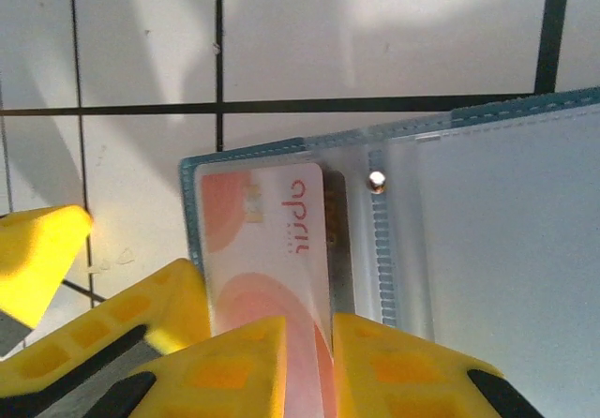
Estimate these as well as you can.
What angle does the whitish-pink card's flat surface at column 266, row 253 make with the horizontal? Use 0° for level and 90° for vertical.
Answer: 1 degree
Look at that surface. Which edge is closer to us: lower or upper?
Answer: the upper edge
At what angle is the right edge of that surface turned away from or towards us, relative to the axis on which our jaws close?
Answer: 33 degrees towards us
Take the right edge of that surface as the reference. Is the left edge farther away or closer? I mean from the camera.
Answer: farther away
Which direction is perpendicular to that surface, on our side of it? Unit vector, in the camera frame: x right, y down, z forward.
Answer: x=-0.56, y=0.14, z=-0.82
